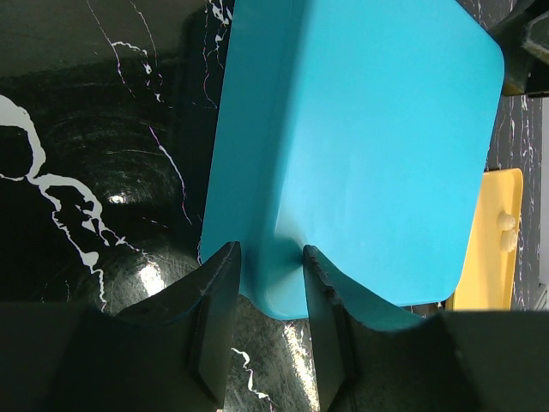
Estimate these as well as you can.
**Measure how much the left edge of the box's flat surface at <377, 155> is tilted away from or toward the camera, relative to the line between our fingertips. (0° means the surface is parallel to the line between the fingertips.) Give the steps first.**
Normal (right, down, forward): (0.58, 0.15, -0.80)
Line between the fingertips: (1.00, 0.01, 0.00)
Result: 36 deg toward the camera

